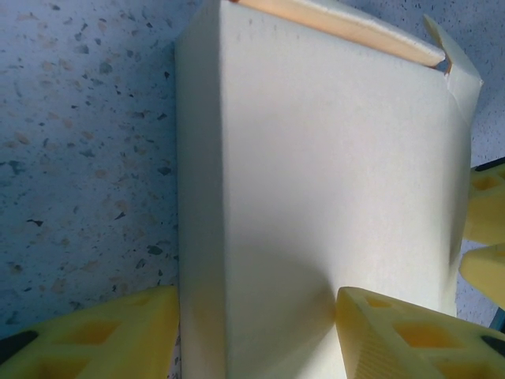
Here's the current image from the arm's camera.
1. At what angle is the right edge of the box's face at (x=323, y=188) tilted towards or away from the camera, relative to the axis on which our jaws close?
Away from the camera by 36°.
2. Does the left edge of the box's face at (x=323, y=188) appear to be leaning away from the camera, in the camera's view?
Nope.
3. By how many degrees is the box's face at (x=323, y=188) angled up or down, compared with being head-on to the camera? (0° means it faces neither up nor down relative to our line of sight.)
Down by 4°.
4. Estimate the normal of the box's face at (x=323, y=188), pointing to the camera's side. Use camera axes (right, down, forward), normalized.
[0.56, 0.05, -0.82]
